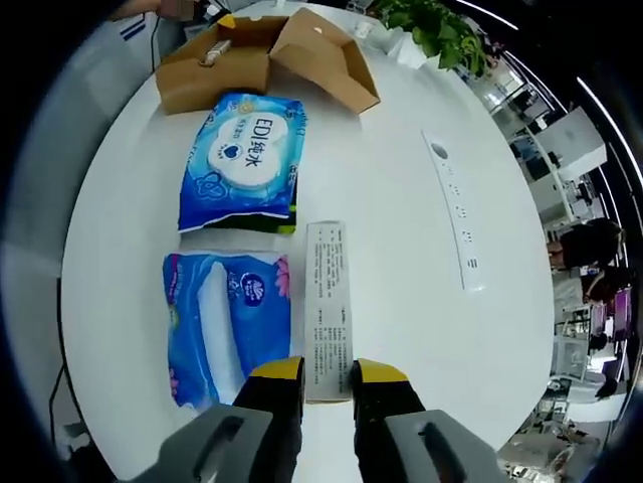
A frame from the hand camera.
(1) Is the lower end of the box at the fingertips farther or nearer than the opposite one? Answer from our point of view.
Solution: Nearer.
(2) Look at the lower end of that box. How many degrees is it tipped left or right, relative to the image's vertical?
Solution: 0 degrees.
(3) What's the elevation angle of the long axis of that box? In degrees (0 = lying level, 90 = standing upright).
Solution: 12 degrees.
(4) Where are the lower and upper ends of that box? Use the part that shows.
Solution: column 327, row 402 and column 329, row 221
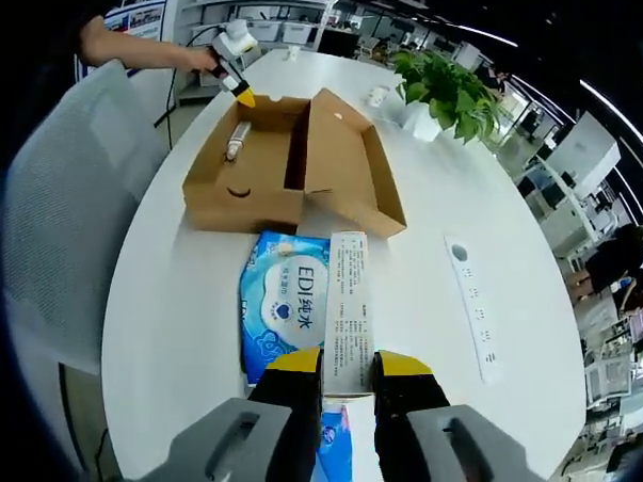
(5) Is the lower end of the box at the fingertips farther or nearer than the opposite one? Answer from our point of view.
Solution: Nearer.
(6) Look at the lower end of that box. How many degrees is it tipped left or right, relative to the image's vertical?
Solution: 1 degree right.
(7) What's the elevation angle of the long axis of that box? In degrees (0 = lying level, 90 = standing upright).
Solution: 7 degrees.
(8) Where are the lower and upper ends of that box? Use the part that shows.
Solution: column 349, row 397 and column 347, row 231
